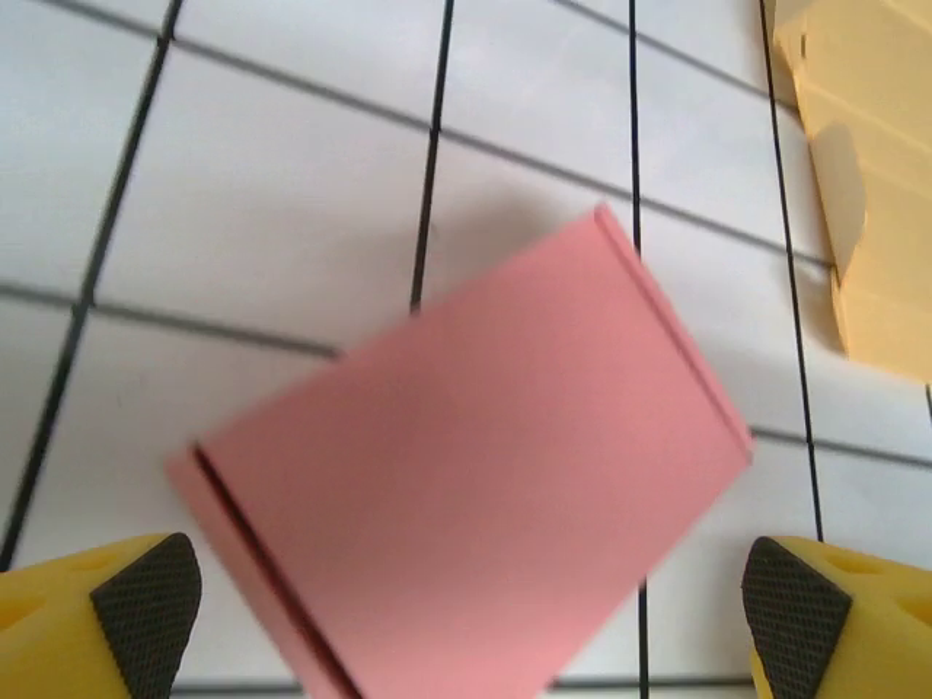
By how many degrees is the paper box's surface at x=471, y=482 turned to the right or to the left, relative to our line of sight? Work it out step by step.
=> Normal (right, down, forward): [0.38, -0.26, -0.89]
Result: right by 23°
